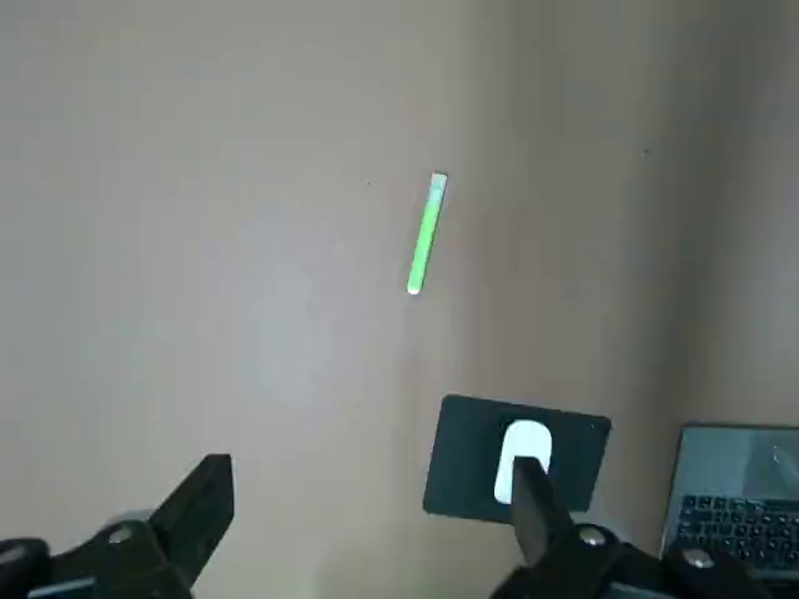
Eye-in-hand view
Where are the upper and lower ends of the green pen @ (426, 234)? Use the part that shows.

(441, 172) and (412, 294)

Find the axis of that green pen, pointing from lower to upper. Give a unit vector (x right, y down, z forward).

x=0.22, y=-0.96, z=-0.18

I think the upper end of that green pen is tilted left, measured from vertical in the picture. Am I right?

No

